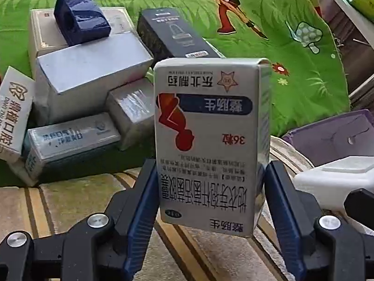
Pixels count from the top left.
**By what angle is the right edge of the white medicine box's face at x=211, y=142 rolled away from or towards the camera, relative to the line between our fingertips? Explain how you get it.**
Normal (right, down, forward): [-0.33, 0.28, -0.90]
Line between the fingertips: [1.00, 0.01, -0.07]
Result: 15 degrees towards

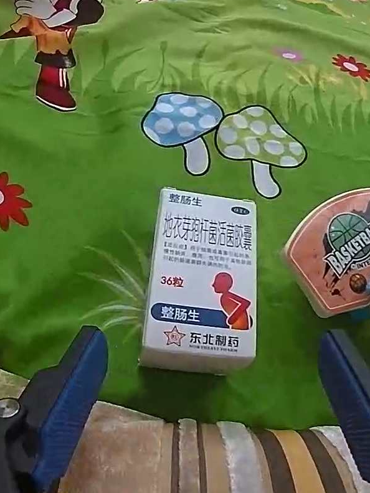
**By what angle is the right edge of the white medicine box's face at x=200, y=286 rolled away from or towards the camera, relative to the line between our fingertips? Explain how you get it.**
Normal (right, down, forward): [0.15, -0.43, -0.89]
Line between the fingertips: [1.00, 0.01, -0.05]
Result: 11 degrees away

